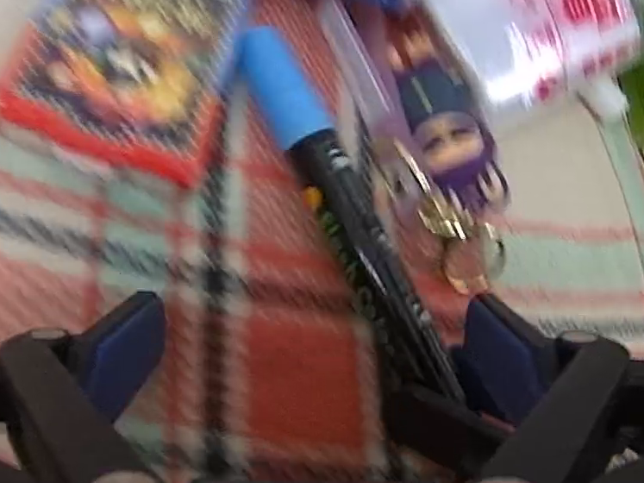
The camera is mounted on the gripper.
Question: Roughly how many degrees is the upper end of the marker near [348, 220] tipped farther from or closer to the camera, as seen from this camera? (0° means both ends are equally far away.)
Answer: 12 degrees farther

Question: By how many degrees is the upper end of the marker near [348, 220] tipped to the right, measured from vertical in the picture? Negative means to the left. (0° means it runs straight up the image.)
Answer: -27

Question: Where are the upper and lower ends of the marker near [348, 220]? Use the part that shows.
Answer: [250, 29] and [445, 411]

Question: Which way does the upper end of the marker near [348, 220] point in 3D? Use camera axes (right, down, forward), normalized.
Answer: x=-0.44, y=-0.88, z=0.18

